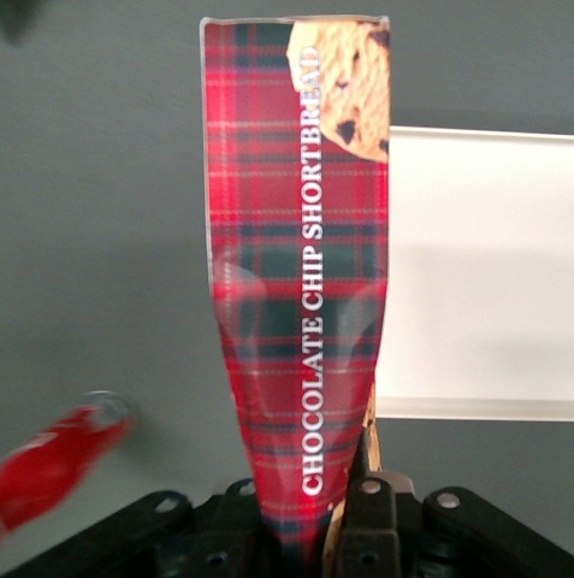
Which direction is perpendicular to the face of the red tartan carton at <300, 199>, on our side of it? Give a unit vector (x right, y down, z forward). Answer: [-0.12, 0.02, -0.99]
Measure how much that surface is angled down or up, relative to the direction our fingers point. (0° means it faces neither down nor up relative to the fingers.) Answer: up by 8°
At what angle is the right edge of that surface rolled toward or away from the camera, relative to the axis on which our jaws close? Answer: away by 1°
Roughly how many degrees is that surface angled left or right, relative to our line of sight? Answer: left by 5°
